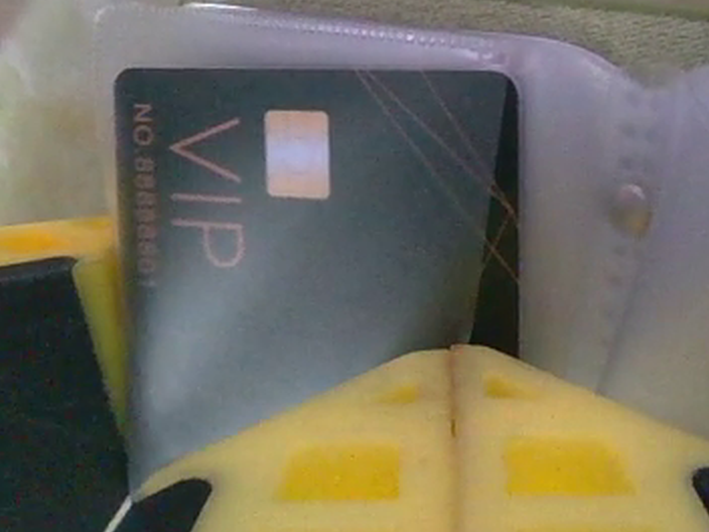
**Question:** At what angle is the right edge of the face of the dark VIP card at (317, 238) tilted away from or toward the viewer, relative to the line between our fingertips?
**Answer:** toward by 11°

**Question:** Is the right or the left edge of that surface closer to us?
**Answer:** right

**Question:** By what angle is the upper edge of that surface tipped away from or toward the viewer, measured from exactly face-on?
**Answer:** toward by 17°

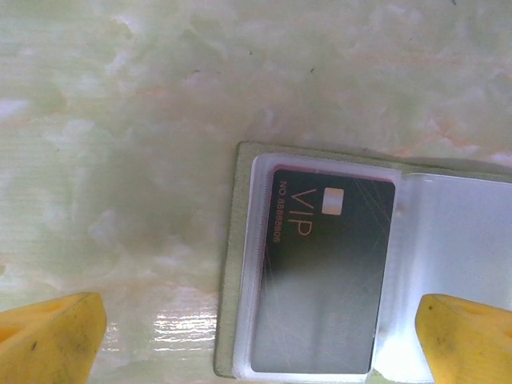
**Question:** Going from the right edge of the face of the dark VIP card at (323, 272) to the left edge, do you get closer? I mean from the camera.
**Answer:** yes

